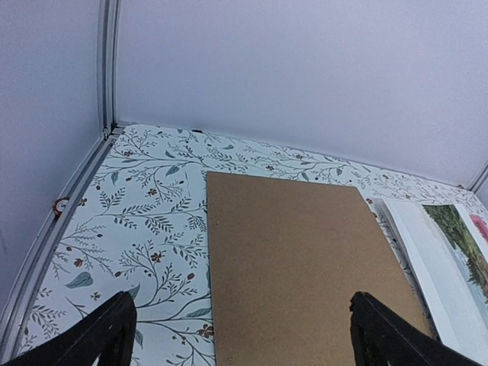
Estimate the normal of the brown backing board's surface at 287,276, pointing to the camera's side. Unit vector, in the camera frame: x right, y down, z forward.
x=0.22, y=-0.75, z=-0.62

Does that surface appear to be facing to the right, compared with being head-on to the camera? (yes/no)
yes

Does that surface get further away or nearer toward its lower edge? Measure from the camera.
nearer

